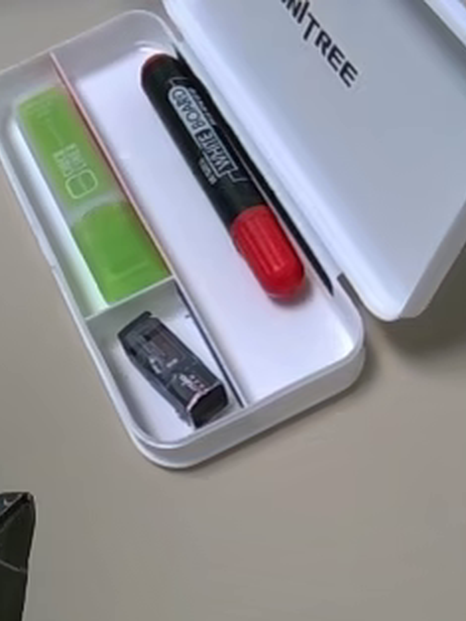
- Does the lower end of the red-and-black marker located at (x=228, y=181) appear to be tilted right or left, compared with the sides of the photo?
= right
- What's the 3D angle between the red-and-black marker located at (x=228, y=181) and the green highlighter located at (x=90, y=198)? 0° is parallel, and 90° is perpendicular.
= 2 degrees
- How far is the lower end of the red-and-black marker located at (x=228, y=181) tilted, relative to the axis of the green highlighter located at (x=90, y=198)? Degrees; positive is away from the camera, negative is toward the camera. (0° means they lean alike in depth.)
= 0
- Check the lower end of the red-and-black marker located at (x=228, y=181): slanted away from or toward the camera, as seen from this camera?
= toward the camera
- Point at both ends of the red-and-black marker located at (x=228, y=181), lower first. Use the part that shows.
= (x=293, y=296) and (x=156, y=54)
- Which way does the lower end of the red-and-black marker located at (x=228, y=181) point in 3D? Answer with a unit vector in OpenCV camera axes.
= x=0.40, y=0.76, z=-0.52
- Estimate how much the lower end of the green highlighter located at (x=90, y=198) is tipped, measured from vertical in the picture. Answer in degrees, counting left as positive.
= -28
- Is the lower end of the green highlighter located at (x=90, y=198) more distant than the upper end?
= no
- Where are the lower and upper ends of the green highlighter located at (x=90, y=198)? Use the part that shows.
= (x=139, y=292) and (x=37, y=95)
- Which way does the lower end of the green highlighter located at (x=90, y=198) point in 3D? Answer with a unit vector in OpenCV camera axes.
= x=0.43, y=0.73, z=-0.53
